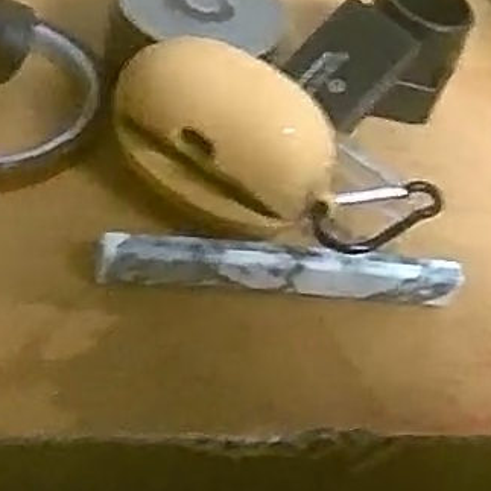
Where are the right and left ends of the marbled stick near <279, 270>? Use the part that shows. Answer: <463, 289> and <93, 255>
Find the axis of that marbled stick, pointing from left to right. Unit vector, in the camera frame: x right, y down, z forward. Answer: (0.94, 0.08, 0.34)
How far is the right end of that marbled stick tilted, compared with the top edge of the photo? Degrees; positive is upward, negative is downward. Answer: -5
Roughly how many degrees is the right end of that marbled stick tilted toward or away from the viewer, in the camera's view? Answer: Away by 22°.
